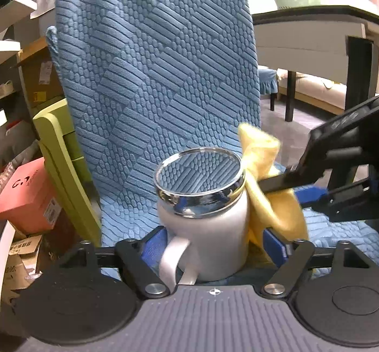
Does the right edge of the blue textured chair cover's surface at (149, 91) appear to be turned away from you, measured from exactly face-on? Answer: yes
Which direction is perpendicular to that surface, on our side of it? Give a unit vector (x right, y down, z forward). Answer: x=0.34, y=0.33, z=-0.88
